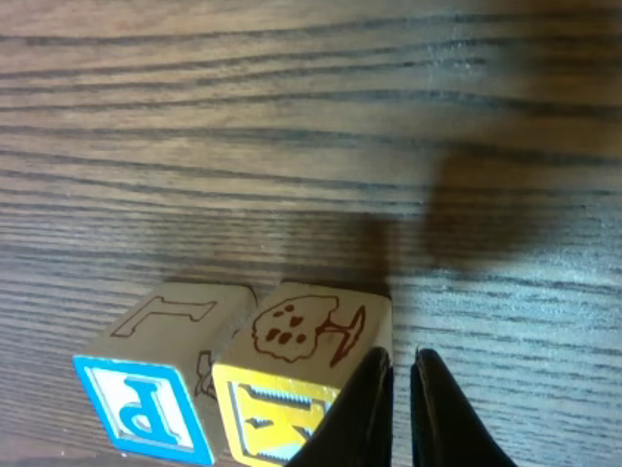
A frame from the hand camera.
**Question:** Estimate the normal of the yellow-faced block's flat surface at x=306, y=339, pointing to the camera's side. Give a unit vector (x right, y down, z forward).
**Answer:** (-0.09, -0.89, -0.45)

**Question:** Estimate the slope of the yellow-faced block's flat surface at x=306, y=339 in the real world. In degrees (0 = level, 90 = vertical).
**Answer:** 89 deg

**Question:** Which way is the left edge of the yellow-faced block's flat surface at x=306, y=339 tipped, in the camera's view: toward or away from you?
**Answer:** Away

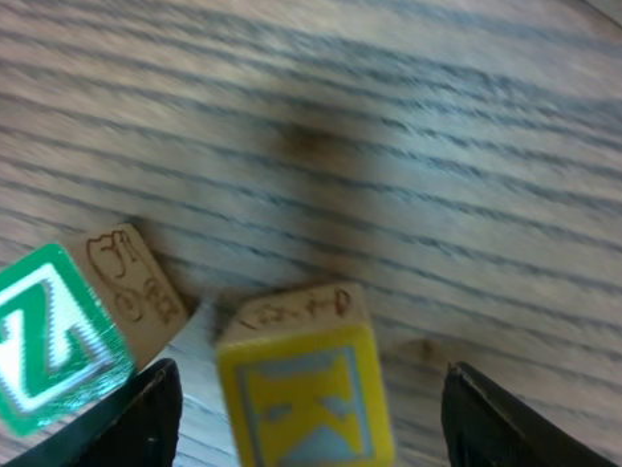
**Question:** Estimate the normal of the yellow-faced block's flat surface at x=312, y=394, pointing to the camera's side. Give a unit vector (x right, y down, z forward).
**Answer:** (-0.03, 0.12, -0.99)

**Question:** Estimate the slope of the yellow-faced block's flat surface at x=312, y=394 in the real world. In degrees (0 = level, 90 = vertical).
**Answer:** 1 deg

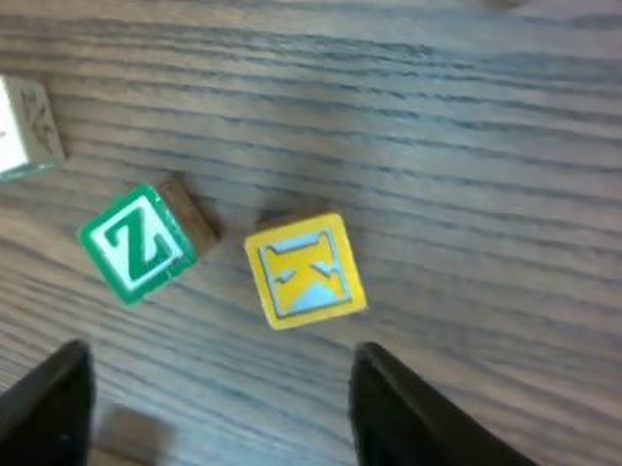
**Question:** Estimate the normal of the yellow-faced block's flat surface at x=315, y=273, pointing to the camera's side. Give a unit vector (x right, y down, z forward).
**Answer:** (-0.01, 0.16, -0.99)

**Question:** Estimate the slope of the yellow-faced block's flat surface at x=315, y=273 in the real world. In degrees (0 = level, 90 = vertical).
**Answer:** 0 deg

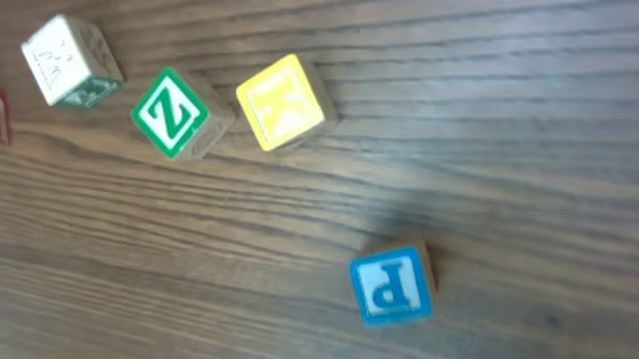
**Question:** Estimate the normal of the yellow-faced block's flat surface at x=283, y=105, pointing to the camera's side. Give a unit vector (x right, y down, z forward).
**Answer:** (-0.27, 0.06, -0.96)

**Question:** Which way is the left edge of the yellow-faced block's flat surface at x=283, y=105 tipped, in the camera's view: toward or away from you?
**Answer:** Away

